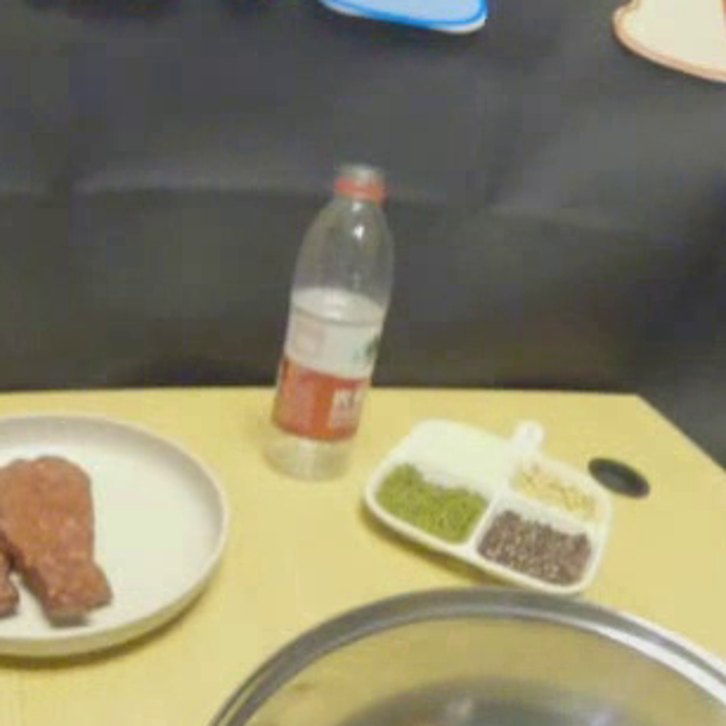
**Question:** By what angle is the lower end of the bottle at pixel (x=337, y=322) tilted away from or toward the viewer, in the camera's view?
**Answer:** 11 degrees away.

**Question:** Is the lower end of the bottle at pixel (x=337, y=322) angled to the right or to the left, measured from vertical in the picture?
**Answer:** Left.

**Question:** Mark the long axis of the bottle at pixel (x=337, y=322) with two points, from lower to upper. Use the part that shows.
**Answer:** (x=300, y=477) and (x=367, y=166)

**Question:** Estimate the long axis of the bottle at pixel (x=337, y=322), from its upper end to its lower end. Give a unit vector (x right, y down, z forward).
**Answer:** [-0.21, 0.95, 0.24]

